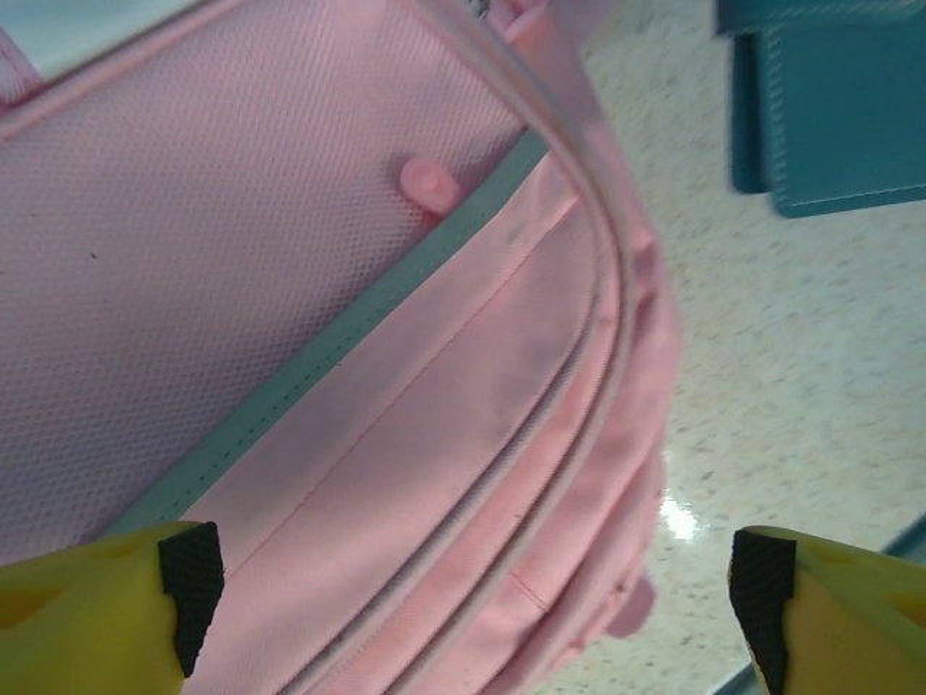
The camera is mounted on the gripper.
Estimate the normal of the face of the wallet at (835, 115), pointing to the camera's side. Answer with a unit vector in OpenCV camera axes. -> [-0.19, 0.11, -0.98]
